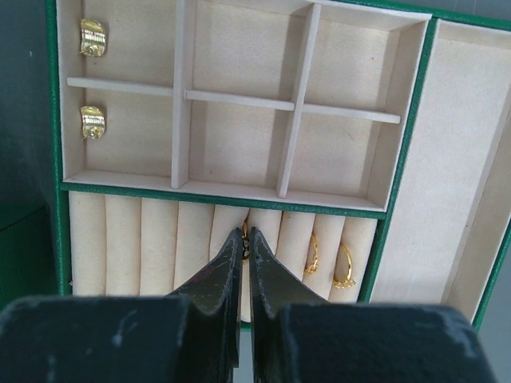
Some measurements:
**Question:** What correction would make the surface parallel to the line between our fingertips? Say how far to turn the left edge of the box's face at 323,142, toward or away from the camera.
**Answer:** turn it 4° away from the camera

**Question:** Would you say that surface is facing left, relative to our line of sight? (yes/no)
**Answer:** no

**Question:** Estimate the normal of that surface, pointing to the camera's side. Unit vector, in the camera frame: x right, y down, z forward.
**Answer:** [0.08, 0.26, -0.96]

